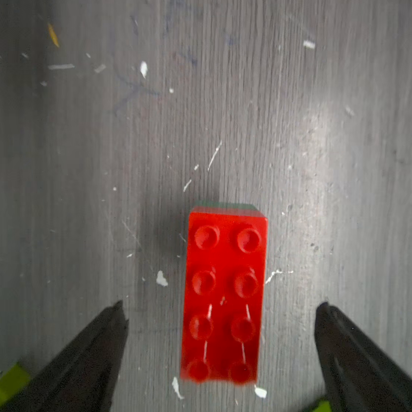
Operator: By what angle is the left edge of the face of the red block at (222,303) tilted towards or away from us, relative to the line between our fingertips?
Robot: 0°.
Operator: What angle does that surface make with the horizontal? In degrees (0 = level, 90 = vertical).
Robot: 3°.
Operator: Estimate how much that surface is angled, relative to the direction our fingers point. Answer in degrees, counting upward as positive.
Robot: 28
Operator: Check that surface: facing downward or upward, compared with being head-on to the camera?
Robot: Downward.
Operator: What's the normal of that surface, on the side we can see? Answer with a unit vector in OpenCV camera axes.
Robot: (-0.03, 0.08, -1.00)
